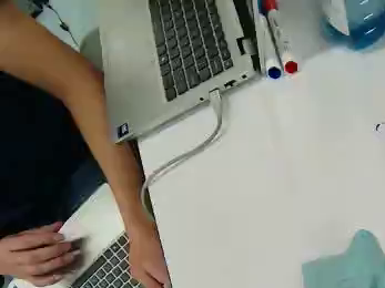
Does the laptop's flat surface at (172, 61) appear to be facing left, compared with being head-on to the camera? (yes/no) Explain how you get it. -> Normal (right, down, forward): x=-0.63, y=-0.48, z=-0.62
Result: Yes.
